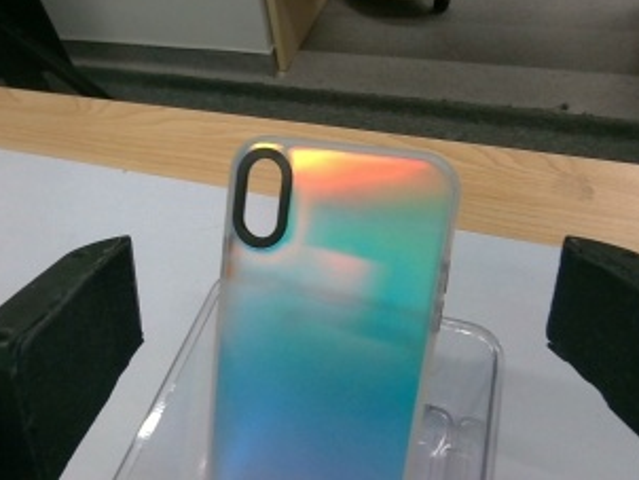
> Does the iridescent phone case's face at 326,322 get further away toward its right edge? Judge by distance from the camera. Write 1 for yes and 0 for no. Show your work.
Normal (right, down, forward): (-0.23, 0.13, -0.96)
Result: 0
